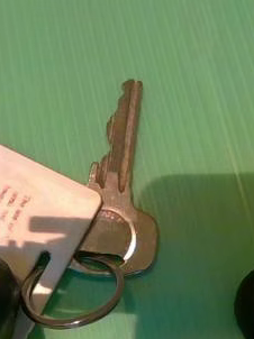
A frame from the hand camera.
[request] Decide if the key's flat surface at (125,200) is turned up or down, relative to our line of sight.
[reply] Up.
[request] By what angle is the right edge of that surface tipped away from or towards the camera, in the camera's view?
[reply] 3 deg away.
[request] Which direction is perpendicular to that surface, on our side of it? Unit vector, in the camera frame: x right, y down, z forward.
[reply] [0.05, -0.51, -0.86]
